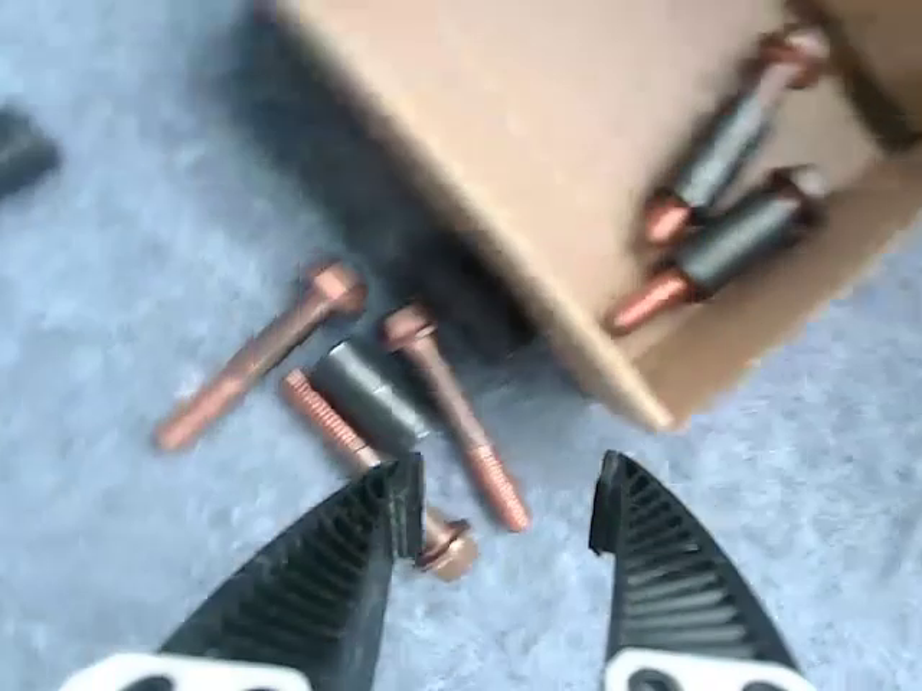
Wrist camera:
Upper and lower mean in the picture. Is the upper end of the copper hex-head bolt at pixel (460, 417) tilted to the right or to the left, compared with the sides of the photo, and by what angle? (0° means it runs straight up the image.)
29° left
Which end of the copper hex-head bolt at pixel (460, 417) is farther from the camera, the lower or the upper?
lower
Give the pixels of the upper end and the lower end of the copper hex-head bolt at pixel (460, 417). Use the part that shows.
(399, 309) and (523, 529)
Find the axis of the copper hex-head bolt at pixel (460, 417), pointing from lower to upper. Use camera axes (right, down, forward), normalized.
[-0.47, -0.86, -0.18]
